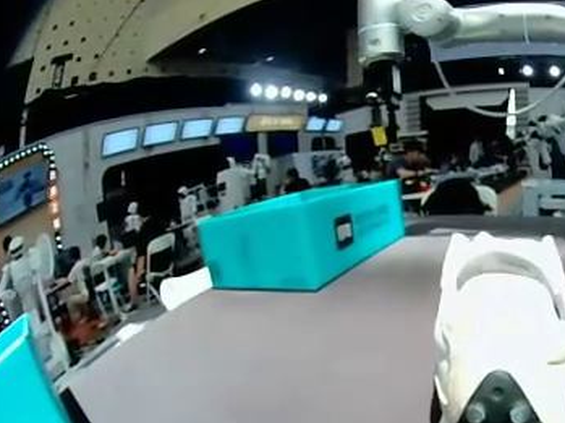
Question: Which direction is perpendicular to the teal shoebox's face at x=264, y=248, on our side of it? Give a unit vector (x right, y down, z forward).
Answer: [-0.66, 0.19, -0.72]

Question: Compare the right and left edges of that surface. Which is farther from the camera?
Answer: Left.

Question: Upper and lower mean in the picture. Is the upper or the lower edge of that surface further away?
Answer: Lower.

